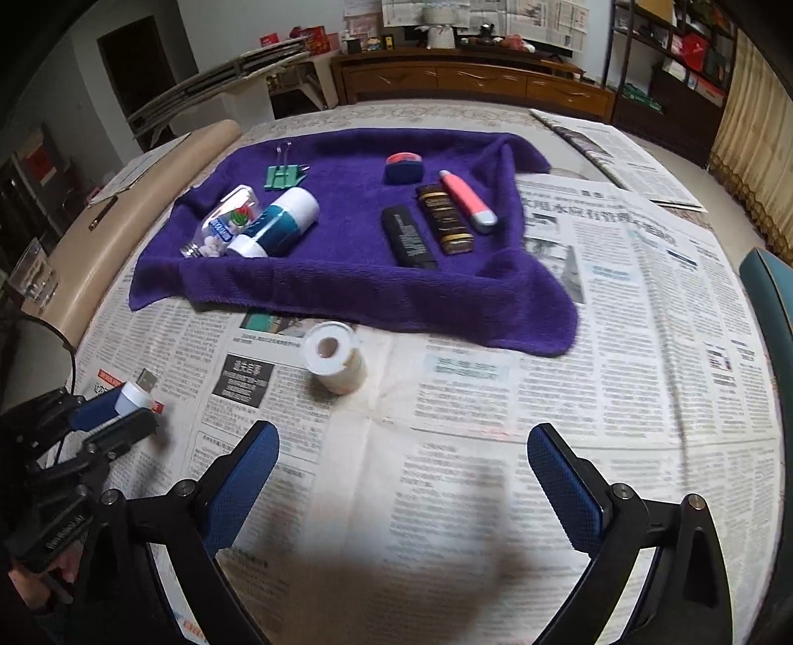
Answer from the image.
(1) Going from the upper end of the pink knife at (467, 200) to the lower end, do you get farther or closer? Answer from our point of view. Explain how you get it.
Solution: Ends: lower (492, 230); upper (441, 170)
Axis, upper to lower (right, down, forward): x=0.29, y=0.79, z=-0.54
Result: Closer.
